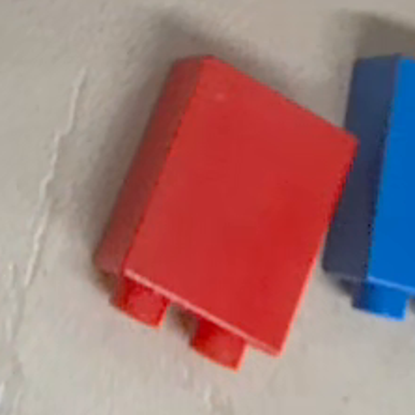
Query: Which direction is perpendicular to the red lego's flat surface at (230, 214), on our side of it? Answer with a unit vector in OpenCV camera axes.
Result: [0.38, 0.02, -0.92]
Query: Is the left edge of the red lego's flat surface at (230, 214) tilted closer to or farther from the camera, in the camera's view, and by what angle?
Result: Closer by 23 degrees
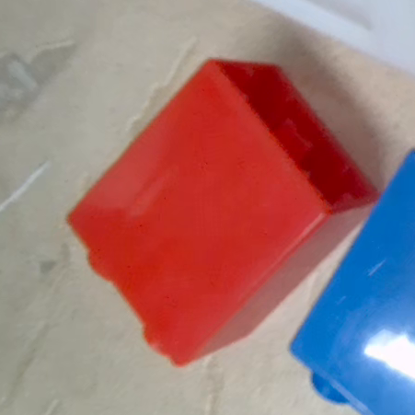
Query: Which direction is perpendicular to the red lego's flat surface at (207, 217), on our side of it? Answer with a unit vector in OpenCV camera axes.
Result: [-0.67, 0.13, -0.73]
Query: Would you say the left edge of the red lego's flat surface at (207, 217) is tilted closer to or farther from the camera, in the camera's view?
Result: Farther
